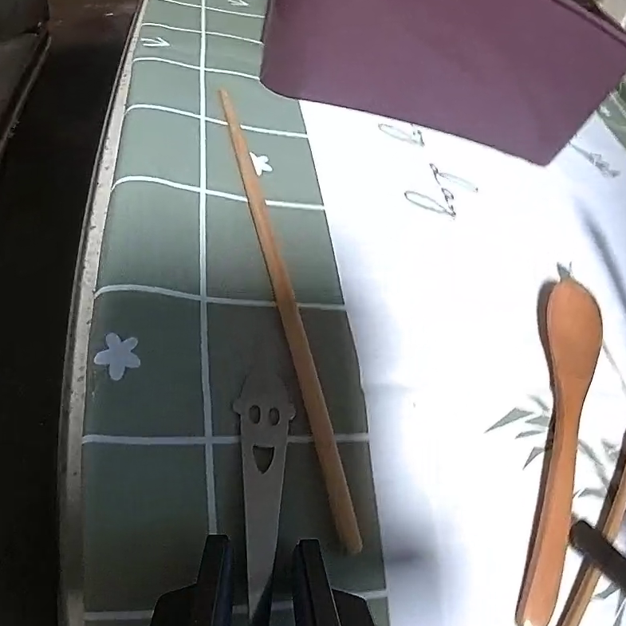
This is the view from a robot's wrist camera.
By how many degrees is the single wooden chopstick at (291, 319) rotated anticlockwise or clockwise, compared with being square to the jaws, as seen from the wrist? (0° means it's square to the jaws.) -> anticlockwise by 15°
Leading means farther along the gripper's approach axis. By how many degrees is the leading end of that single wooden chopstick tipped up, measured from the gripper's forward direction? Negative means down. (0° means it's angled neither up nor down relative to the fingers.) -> 57
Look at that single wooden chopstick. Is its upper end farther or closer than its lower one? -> farther
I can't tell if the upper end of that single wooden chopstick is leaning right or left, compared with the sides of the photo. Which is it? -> left
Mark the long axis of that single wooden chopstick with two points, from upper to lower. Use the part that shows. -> (221, 90) and (352, 553)
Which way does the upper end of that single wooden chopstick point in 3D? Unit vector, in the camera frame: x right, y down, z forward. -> [-0.25, -0.85, 0.46]
